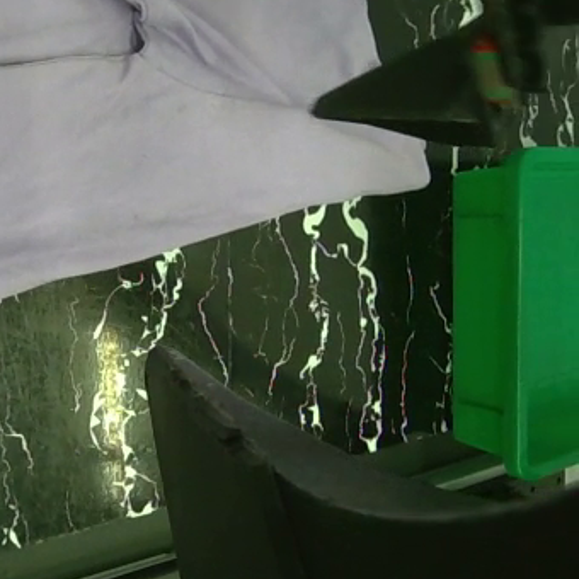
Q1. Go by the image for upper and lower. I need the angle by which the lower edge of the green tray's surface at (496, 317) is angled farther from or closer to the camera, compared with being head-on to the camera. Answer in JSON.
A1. {"direction": "farther", "degrees": 7}

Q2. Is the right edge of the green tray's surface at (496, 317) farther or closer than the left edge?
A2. closer

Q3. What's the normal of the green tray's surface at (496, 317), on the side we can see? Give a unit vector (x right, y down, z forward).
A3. [-0.84, 0.07, -0.54]

